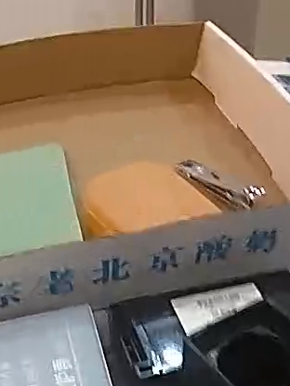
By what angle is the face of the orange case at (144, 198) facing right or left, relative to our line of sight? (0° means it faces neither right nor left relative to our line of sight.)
0°
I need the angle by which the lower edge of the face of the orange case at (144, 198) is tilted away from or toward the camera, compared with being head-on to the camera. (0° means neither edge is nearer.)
53° toward
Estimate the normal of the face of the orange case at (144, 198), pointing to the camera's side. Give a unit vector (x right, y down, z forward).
[0.00, -0.81, -0.59]
